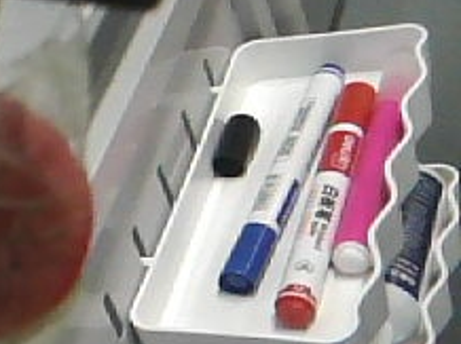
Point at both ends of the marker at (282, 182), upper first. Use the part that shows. (335, 64) and (232, 294)
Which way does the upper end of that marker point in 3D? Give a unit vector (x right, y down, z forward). (0.27, -0.63, 0.73)
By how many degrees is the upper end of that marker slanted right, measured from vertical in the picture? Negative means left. 24
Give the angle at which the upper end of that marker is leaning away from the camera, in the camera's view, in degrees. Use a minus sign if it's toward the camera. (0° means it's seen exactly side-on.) 48
